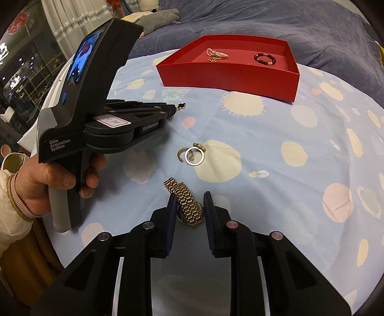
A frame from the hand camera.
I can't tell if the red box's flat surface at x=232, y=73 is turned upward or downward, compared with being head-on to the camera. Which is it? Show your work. Normal (right, down, forward): (-0.42, 0.81, -0.40)
Result: Down.
